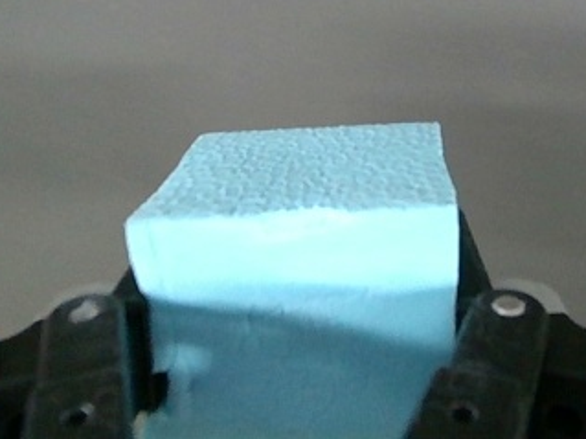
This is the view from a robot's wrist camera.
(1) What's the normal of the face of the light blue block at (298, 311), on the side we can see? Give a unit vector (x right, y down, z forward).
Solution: [-0.08, 0.44, -0.89]
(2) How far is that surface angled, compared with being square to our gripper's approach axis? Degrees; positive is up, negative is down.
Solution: -4
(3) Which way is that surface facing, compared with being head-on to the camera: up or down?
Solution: Down.
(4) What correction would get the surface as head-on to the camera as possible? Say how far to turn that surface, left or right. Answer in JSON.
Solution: {"turn": "right", "degrees": 5}
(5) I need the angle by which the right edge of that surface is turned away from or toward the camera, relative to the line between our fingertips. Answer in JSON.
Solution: {"direction": "away", "degrees": 1}
